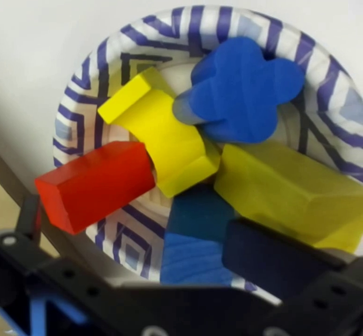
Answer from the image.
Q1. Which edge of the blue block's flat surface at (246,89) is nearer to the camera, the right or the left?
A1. Left.

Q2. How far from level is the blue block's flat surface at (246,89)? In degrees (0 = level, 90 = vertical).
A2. 17°.

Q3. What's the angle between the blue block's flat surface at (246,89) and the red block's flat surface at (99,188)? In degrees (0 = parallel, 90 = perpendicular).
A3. 37°.

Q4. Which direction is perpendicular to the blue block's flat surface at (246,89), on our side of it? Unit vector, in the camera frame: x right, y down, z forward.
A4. [0.10, 0.24, -0.97]

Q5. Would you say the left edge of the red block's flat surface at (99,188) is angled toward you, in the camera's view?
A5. Yes.

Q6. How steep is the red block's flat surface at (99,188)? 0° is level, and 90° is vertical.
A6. 54°.

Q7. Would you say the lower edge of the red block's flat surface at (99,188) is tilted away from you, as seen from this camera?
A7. Yes.

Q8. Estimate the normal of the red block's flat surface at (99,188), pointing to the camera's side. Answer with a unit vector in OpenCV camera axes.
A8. [0.68, 0.18, -0.71]

